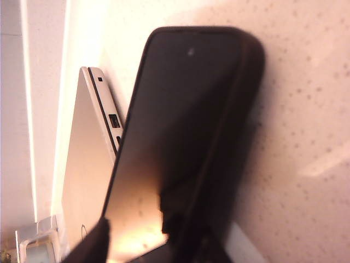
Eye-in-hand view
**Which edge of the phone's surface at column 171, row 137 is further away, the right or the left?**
the left edge

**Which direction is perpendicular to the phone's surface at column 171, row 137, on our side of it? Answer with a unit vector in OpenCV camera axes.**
(-0.77, -0.01, -0.63)

